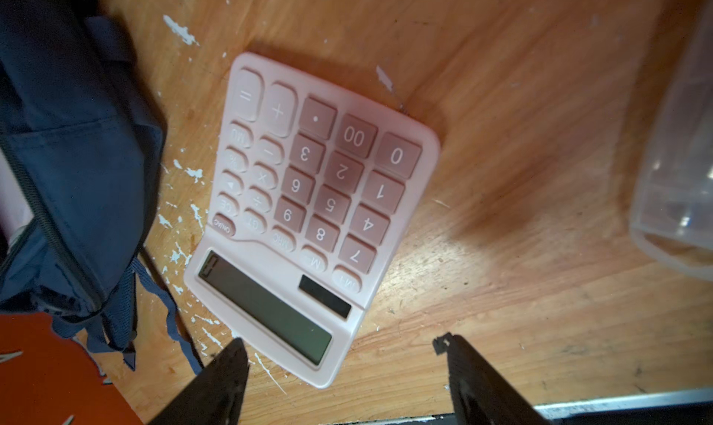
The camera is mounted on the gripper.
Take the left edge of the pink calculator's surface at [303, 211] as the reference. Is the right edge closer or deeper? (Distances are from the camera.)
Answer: Closer.
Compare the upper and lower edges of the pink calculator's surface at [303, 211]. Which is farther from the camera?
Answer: Lower.
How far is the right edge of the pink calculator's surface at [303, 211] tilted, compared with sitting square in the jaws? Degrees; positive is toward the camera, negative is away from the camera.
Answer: 21
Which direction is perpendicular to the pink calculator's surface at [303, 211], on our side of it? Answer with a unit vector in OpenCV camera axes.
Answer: (-0.31, 0.22, -0.92)
